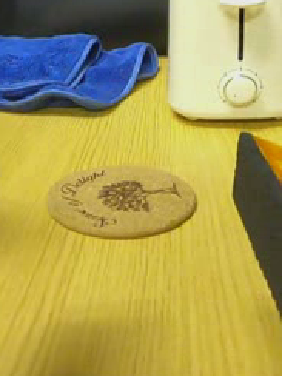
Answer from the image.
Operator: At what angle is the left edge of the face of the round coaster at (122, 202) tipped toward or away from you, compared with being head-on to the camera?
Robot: away by 1 deg
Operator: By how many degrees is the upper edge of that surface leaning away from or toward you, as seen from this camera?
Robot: away by 54 deg
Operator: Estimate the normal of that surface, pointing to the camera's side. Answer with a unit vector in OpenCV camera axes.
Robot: (0.00, -0.83, -0.56)
